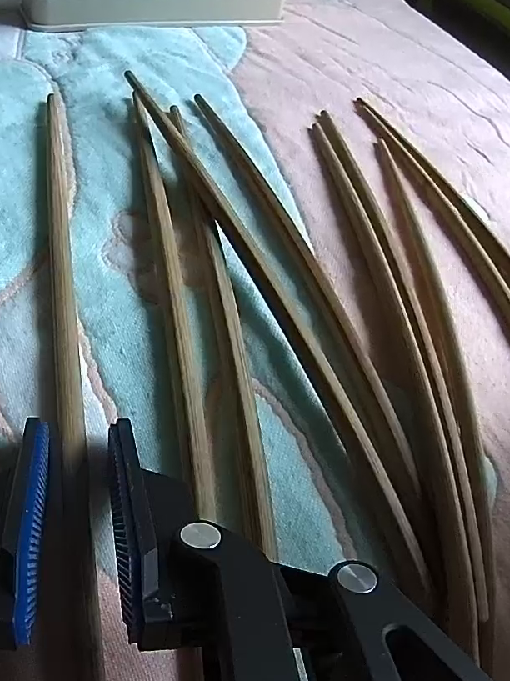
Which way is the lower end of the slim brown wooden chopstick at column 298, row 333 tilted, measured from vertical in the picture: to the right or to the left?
Right
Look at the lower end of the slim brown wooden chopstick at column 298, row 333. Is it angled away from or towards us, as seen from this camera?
Towards
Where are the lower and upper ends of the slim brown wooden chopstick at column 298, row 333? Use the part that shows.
column 429, row 611 and column 125, row 74
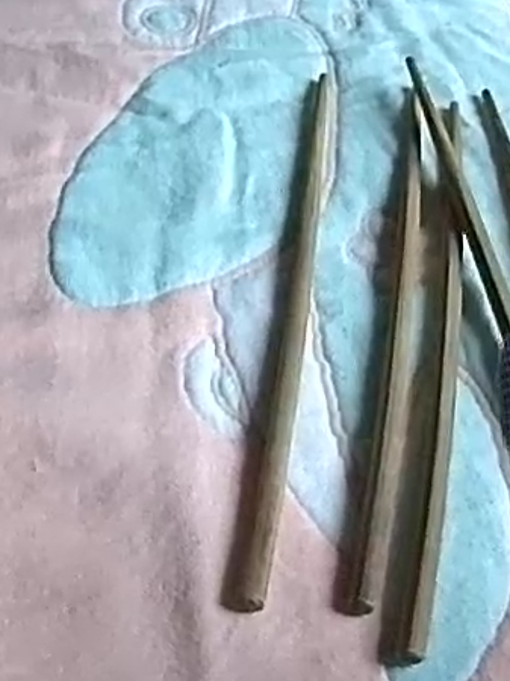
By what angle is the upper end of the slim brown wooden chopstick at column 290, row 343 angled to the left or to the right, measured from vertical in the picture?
Right by 9°
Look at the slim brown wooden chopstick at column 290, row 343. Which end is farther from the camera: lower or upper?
Upper
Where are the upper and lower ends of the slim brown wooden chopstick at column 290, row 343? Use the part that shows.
column 327, row 71 and column 241, row 610
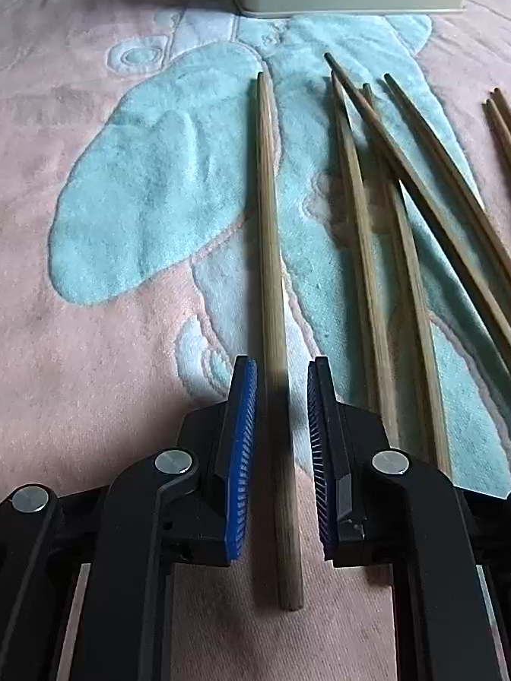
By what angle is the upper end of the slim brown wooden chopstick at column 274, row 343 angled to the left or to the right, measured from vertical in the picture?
Left by 3°
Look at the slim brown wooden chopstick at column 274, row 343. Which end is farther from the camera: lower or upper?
Upper
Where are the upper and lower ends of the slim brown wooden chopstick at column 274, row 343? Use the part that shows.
column 261, row 71 and column 290, row 610
